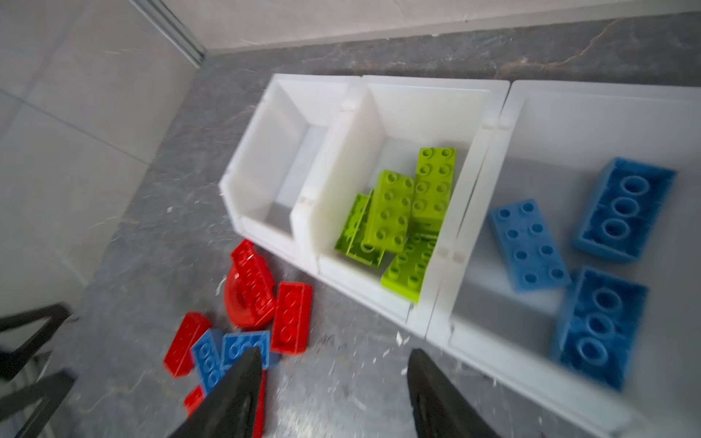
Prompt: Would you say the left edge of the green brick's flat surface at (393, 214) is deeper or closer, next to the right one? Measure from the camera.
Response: Closer

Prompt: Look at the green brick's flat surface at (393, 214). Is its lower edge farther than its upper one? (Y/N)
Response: N

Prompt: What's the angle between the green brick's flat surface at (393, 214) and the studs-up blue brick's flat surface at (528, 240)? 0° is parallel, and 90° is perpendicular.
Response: 32°

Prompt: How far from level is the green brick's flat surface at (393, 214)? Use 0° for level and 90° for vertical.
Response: 32°

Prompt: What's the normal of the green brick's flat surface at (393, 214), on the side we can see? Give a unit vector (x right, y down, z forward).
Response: x=0.16, y=-0.16, z=-0.97

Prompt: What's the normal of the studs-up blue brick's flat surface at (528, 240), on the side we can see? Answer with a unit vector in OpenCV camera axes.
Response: x=-0.36, y=-0.31, z=-0.88

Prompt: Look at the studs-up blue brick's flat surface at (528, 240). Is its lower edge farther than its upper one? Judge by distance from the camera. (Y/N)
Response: N

